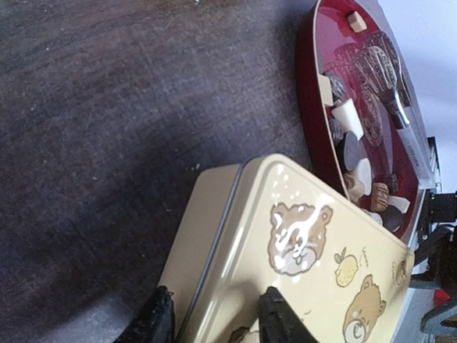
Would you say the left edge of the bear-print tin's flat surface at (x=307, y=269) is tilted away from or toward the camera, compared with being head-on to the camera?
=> toward
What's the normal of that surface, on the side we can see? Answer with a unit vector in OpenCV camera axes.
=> (0.53, -0.07, -0.84)
